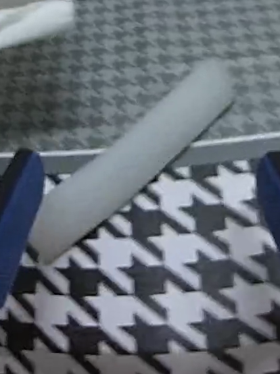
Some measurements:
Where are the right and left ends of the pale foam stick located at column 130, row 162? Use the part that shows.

column 229, row 69 and column 28, row 249

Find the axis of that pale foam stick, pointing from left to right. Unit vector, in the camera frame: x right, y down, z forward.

[0.72, -0.67, 0.18]

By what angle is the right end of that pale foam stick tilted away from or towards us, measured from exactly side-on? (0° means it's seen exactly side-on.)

13° away

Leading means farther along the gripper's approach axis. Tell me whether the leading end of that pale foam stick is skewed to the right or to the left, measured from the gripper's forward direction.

Right

